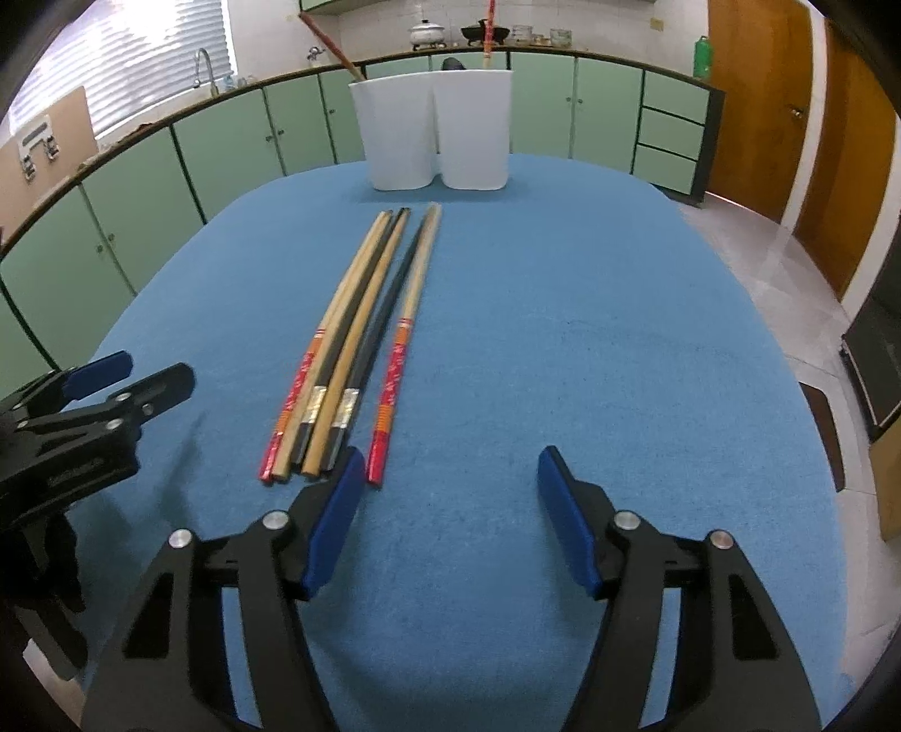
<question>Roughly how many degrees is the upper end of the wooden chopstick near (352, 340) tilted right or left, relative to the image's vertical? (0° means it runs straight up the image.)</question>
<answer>21° right</answer>
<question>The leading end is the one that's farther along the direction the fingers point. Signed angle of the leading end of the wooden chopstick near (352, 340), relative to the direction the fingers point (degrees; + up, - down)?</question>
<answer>36</answer>
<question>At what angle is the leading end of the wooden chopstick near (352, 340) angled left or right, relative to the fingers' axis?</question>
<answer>6° right</answer>
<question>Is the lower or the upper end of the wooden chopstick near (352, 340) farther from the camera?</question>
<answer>upper</answer>
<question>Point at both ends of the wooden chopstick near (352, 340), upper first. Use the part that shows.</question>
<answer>(409, 209) and (307, 476)</answer>
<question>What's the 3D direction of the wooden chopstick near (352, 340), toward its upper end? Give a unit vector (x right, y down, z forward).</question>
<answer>(0.09, -0.76, 0.64)</answer>
